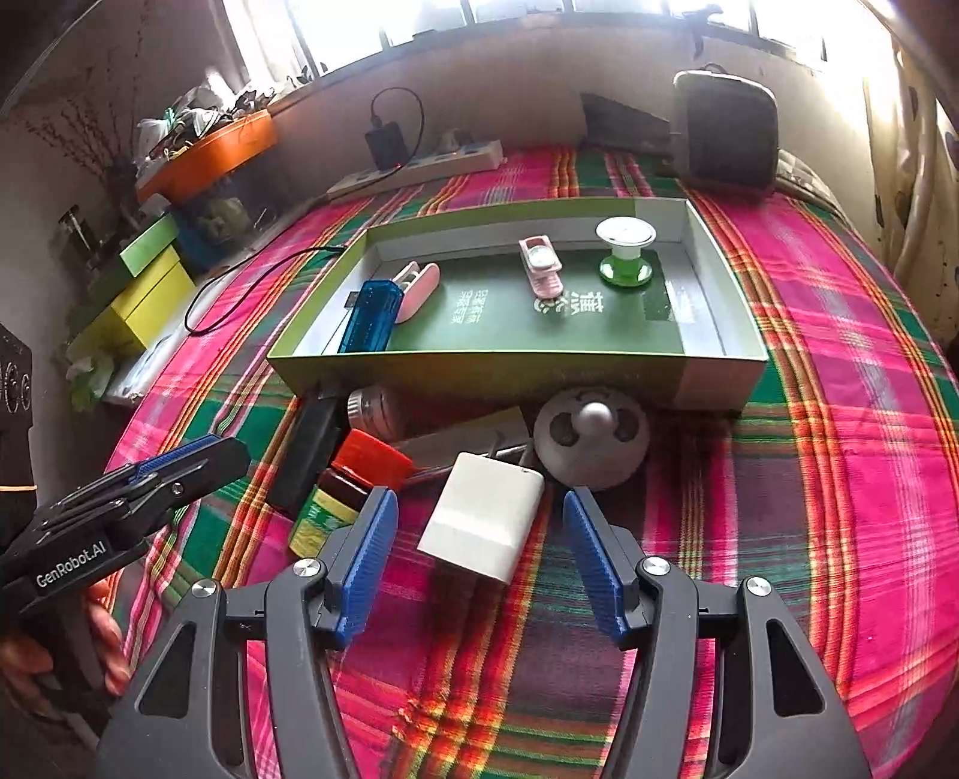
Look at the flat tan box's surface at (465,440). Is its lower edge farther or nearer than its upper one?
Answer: Nearer.
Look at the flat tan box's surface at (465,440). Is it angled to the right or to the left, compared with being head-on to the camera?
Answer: To the left.
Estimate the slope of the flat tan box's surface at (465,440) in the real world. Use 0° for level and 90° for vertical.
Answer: 2°.
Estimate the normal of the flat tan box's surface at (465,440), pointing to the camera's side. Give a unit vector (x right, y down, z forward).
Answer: (-0.24, -0.61, -0.76)
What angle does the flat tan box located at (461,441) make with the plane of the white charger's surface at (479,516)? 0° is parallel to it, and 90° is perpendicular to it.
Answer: 4°.
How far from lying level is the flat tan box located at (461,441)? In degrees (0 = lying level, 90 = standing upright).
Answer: 2°.
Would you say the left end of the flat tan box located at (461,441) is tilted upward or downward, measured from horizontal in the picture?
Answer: Downward.
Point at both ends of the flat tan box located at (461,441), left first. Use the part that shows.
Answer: (397,460) and (525,421)
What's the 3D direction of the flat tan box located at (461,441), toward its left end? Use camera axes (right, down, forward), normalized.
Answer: (-0.95, 0.30, 0.06)
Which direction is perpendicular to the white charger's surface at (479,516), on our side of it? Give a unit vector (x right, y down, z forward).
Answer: (-0.16, -0.58, -0.80)
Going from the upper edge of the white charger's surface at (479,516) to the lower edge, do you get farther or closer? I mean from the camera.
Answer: Closer.
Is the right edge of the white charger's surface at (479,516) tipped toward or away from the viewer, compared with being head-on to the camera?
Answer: Toward the viewer.
